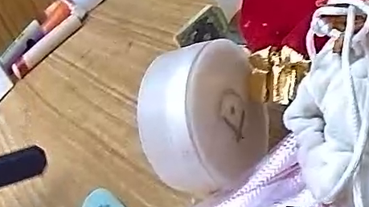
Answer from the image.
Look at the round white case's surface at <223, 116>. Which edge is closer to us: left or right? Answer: the left edge
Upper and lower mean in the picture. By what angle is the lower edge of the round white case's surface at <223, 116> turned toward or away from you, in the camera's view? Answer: 9° toward me
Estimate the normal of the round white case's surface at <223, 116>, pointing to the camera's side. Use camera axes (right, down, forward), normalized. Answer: x=0.71, y=-0.12, z=-0.69
